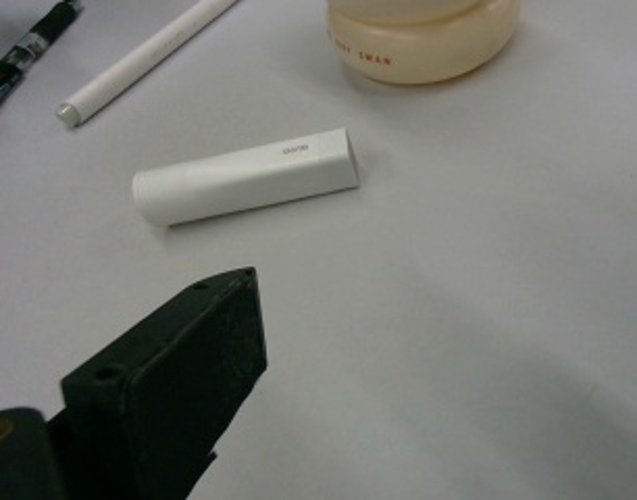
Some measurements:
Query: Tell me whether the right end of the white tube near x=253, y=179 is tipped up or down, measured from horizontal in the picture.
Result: Up.
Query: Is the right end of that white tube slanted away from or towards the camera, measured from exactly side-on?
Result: Towards the camera.
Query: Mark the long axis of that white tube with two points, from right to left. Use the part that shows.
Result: x=355, y=160 and x=135, y=202
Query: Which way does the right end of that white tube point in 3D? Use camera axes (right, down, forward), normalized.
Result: [0.96, -0.19, -0.21]
